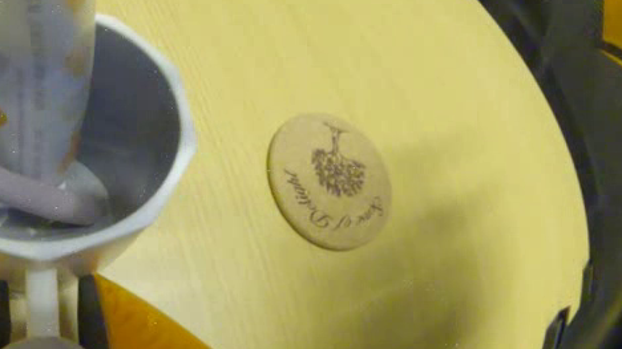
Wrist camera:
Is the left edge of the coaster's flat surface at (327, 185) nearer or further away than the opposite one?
nearer

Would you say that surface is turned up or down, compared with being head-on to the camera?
up

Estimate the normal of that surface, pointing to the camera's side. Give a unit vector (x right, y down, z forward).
x=0.57, y=-0.39, z=-0.73

